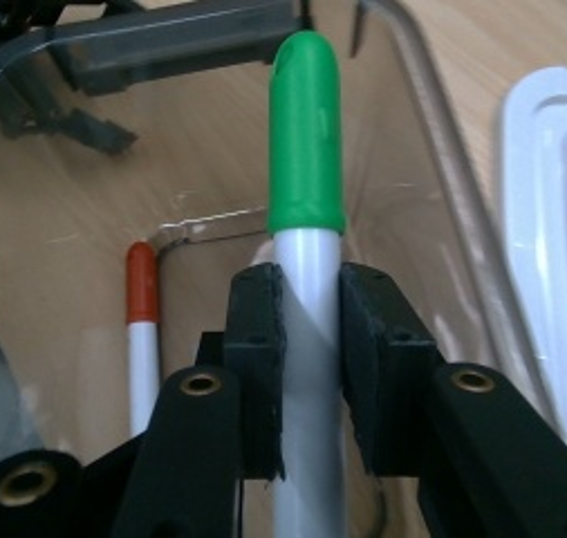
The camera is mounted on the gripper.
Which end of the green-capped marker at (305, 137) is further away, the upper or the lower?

upper

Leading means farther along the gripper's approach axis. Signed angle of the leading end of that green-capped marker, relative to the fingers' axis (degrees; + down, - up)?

-60

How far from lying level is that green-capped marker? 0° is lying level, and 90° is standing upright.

9°

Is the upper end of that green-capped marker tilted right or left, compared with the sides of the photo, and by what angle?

2° right

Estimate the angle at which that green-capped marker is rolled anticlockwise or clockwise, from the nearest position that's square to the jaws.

3° clockwise

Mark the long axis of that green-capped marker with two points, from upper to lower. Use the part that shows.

(308, 30) and (302, 234)

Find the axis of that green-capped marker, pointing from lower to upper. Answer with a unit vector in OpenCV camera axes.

[0.04, -0.98, 0.20]

